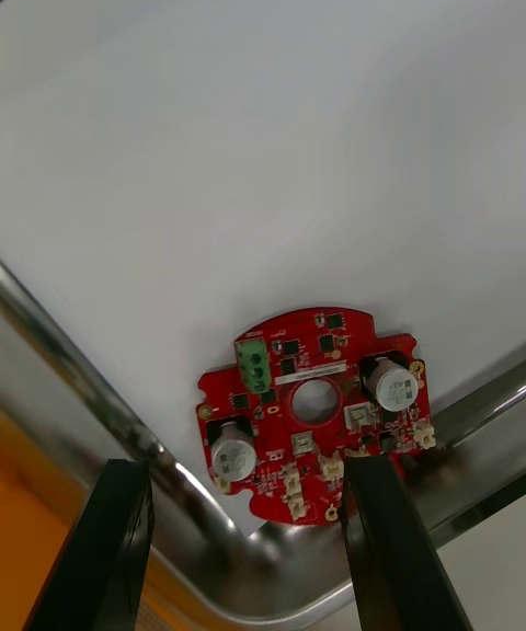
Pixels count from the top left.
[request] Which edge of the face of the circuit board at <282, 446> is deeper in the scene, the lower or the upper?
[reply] lower
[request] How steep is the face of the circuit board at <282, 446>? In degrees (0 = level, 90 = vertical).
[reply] 9 degrees
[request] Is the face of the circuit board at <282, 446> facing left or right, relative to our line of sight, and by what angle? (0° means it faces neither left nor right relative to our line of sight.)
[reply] right by 10 degrees
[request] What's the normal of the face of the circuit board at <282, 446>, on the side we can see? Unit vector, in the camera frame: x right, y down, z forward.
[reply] [0.11, 0.22, -0.97]
